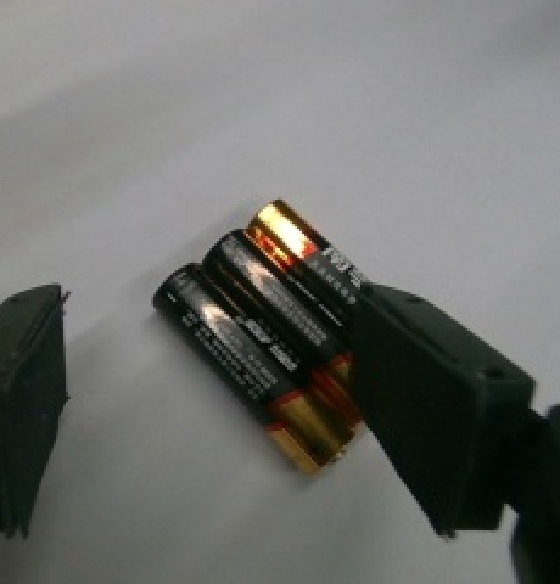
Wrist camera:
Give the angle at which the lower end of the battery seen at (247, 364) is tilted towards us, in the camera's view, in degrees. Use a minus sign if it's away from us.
2

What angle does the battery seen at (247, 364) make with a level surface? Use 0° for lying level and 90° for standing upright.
2 degrees

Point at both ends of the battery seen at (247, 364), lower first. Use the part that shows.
(331, 461) and (171, 276)

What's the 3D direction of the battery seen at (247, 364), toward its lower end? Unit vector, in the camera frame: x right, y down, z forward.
(0.67, 0.74, -0.10)

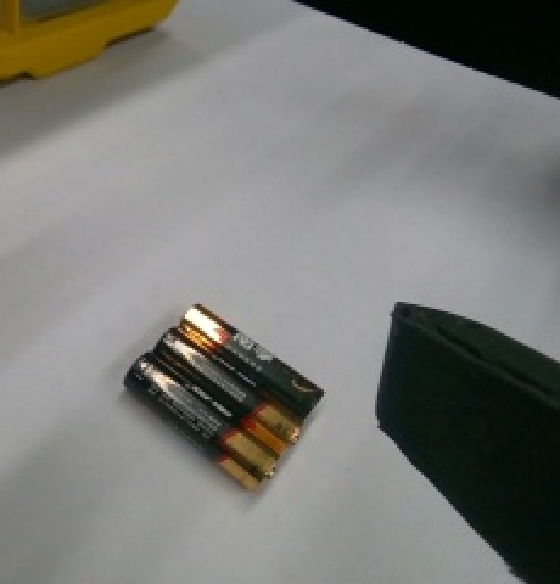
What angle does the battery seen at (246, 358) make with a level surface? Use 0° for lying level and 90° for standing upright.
4 degrees

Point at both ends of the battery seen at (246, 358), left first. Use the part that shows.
(185, 313) and (313, 407)

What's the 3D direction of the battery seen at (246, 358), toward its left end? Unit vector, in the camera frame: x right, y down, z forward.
(-0.81, -0.59, 0.01)

